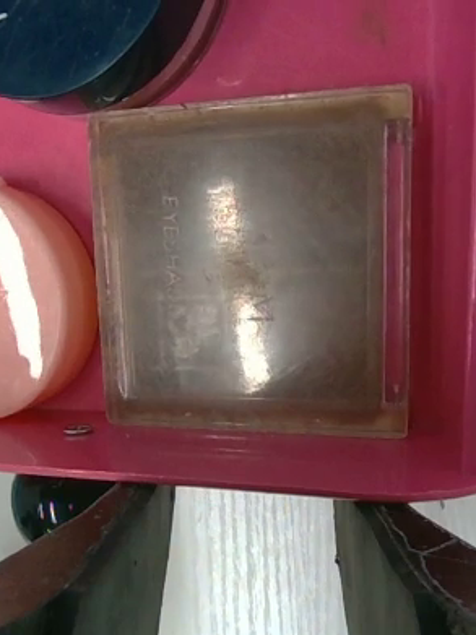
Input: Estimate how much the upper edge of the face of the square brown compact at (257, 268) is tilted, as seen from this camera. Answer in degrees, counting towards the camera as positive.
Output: 4
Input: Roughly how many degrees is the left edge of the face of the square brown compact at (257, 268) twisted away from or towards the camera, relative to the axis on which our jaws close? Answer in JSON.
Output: {"direction": "away", "degrees": 16}
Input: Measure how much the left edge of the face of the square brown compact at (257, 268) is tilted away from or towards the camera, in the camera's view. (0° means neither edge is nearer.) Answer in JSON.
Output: {"direction": "away", "degrees": 16}
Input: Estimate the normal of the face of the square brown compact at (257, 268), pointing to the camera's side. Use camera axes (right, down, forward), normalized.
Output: [-0.30, 0.13, -0.94]
